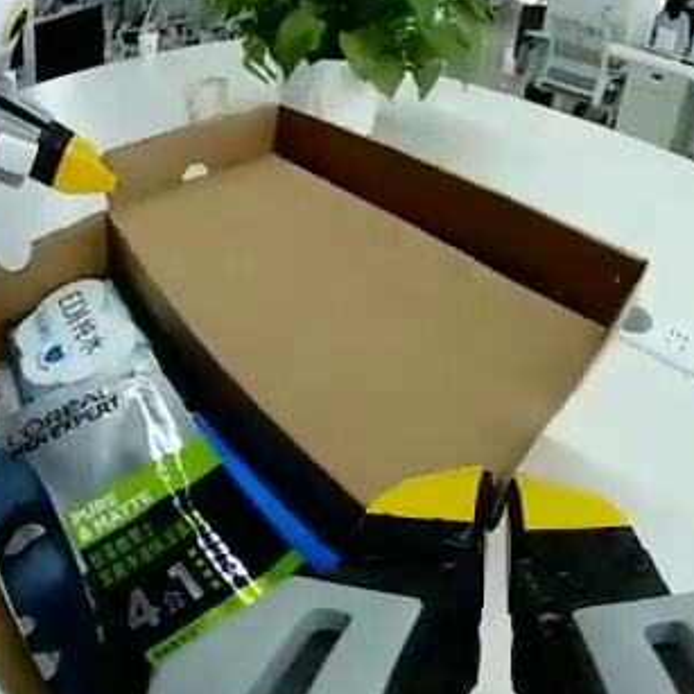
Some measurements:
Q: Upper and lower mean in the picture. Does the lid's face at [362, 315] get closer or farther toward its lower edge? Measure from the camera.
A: closer
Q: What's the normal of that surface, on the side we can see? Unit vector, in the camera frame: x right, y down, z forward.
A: x=-0.07, y=-0.70, z=-0.71
